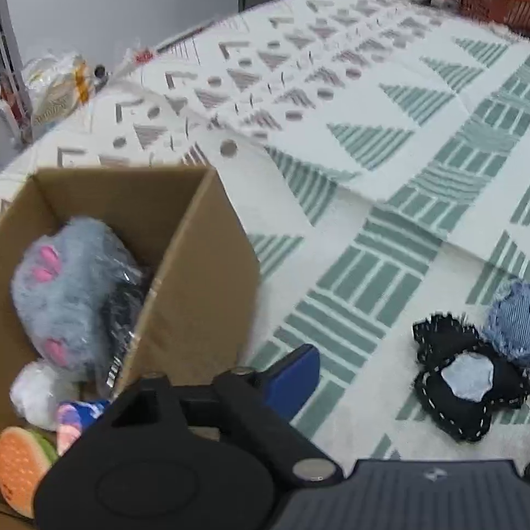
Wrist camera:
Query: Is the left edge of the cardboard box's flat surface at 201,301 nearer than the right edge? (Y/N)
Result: Y
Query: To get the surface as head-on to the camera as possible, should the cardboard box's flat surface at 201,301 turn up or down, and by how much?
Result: Turn it 4 deg up
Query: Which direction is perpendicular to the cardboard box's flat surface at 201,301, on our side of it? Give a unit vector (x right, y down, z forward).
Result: x=0.92, y=0.01, z=-0.38
